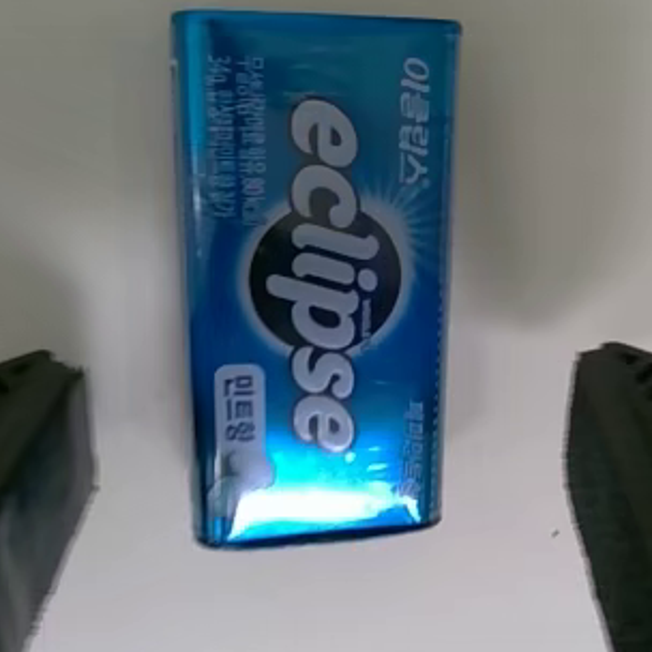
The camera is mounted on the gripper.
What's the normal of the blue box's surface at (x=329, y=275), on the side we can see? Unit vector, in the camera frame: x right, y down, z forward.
x=0.14, y=0.29, z=-0.95

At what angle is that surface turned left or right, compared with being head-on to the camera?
9° right

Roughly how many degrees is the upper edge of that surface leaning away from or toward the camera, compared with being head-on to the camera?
14° toward

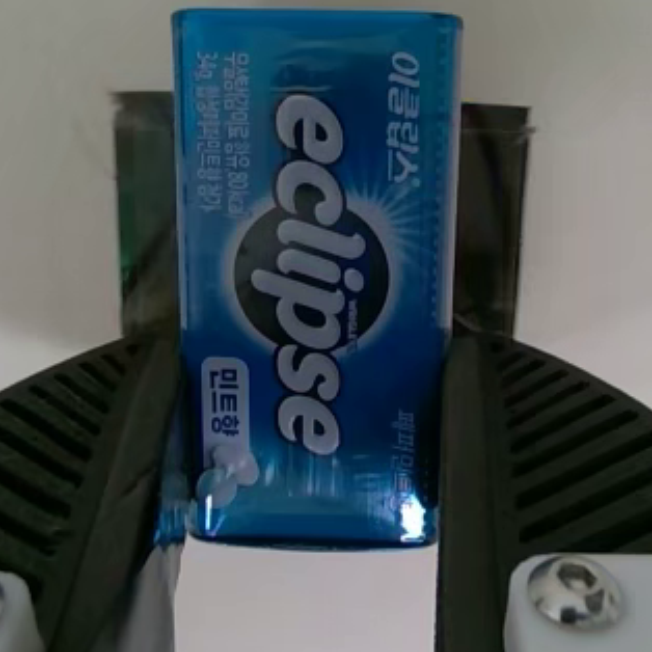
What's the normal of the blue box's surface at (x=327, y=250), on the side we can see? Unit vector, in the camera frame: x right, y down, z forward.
x=-0.06, y=0.25, z=-0.97

